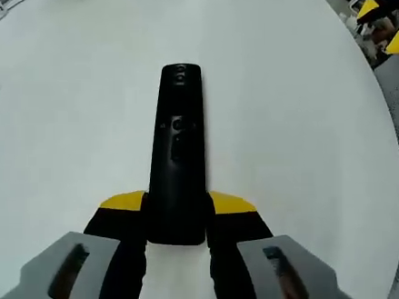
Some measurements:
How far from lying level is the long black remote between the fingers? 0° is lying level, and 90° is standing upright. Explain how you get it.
Ends: lower column 177, row 244; upper column 180, row 63
Axis, upper to lower (right, down, forward): x=0.03, y=0.96, z=-0.28
Up: x=0.07, y=-0.36, z=-0.93
Result: 5 deg
